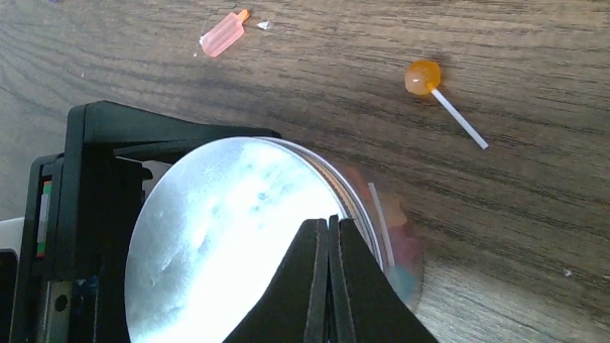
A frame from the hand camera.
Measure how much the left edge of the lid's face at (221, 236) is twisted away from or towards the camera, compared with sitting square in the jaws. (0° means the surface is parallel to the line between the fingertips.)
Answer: away by 23 degrees
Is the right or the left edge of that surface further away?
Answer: left
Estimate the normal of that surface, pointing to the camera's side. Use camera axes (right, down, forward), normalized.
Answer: x=-0.43, y=-0.06, z=-0.90
